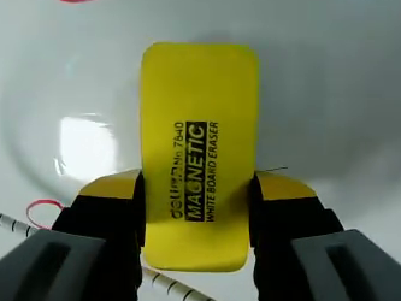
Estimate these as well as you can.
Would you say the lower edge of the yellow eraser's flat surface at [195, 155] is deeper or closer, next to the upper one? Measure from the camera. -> deeper
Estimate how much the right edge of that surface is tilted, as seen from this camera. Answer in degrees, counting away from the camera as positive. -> -1
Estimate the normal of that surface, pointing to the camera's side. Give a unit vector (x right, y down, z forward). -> [-0.01, 0.19, -0.98]
